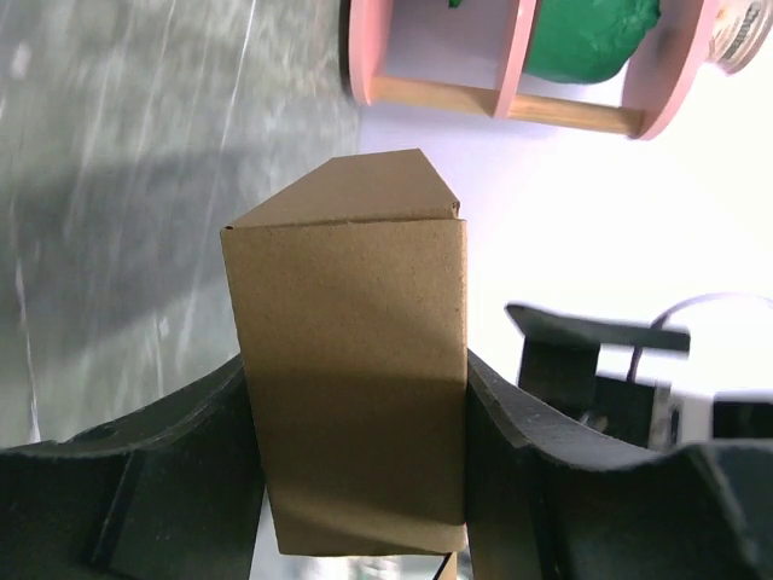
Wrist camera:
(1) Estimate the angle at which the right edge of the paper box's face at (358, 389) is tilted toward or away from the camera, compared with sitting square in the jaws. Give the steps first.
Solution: Normal (right, down, forward): [0.00, 0.33, -0.94]
Line between the fingertips: [1.00, 0.01, 0.00]
Result: 1° away from the camera
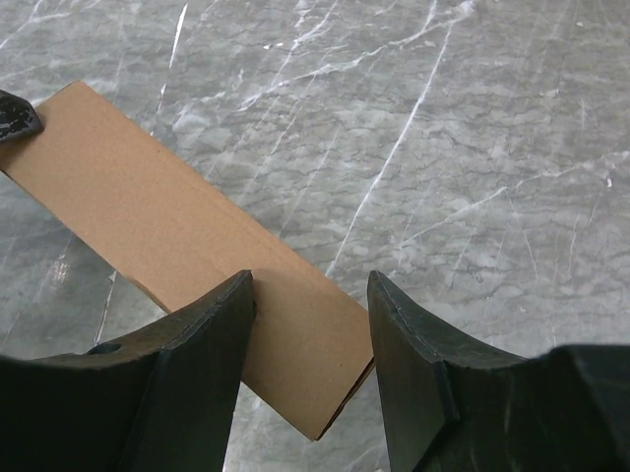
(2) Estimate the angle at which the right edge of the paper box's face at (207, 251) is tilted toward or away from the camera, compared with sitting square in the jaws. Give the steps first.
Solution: Normal (right, down, forward): [0.07, -0.32, -0.94]
Line between the fingertips: [1.00, 0.00, -0.03]
Result: 6° away from the camera
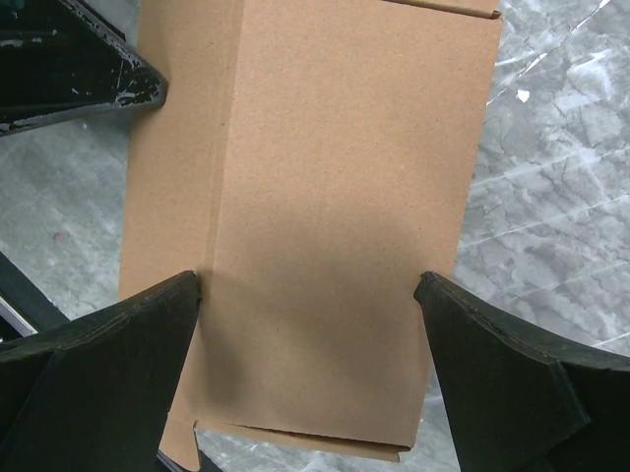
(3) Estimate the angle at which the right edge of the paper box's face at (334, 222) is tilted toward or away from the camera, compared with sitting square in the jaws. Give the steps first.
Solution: Normal (right, down, forward): [0.00, 0.15, -0.99]
Line between the fingertips: [1.00, 0.00, -0.03]
Result: 2° away from the camera
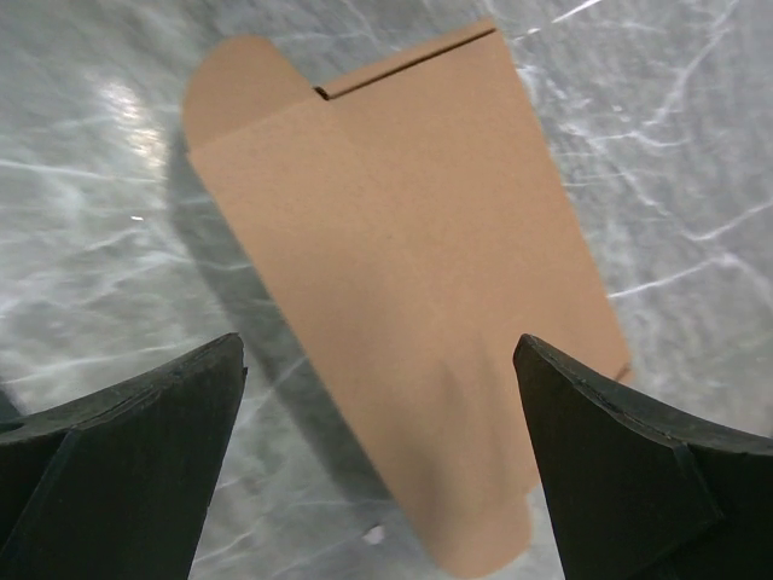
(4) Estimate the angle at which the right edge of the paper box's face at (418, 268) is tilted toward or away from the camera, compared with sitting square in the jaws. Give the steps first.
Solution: Normal (right, down, forward): [0.46, 0.00, -0.89]
Line between the fingertips: [1.00, 0.00, -0.03]
Result: 29° away from the camera
